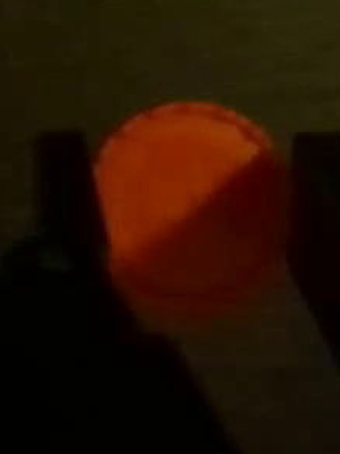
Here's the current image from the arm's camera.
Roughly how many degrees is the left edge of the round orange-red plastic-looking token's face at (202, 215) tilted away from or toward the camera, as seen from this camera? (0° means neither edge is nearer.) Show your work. Normal (right, down, forward): (0.18, 0.11, -0.98)
Result: 12° toward the camera
